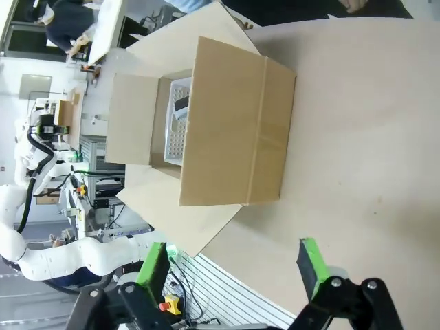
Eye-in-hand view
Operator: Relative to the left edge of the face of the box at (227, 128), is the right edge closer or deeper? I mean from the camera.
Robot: Deeper.
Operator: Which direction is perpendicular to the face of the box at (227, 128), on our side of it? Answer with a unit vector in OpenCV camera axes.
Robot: (0.59, 0.19, -0.79)
